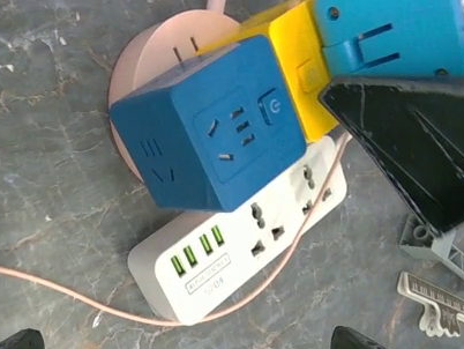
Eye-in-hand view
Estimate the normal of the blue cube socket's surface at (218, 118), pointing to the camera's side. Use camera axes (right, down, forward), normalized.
[0.58, 0.02, -0.82]
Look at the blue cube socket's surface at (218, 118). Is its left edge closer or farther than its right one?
closer
